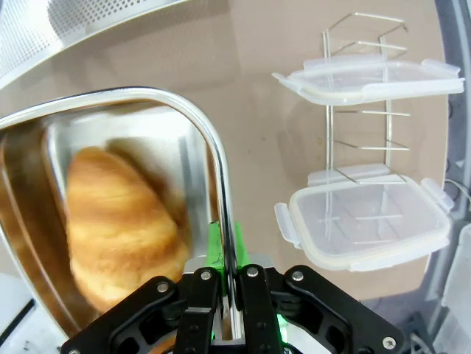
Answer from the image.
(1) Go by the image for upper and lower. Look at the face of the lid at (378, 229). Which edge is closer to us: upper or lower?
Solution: The lower edge.
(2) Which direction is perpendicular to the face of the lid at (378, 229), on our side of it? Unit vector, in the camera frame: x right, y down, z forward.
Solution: [-0.13, -0.92, -0.37]
